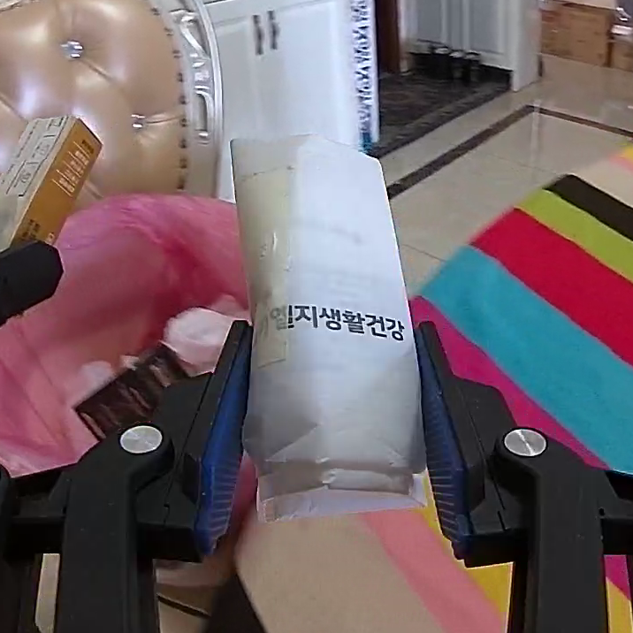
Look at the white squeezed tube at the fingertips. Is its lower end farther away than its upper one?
no
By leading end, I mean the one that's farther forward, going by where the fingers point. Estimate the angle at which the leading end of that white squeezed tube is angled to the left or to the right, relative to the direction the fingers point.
5 deg left
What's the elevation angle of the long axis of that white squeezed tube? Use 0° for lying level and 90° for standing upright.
19 deg
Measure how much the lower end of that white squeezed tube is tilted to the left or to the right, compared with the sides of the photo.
5 deg right
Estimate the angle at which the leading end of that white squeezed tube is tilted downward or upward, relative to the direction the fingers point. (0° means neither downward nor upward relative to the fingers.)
34 deg up
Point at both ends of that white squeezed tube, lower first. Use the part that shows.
(341, 516) and (311, 132)
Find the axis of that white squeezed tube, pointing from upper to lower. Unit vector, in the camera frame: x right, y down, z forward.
(0.06, 0.87, -0.50)
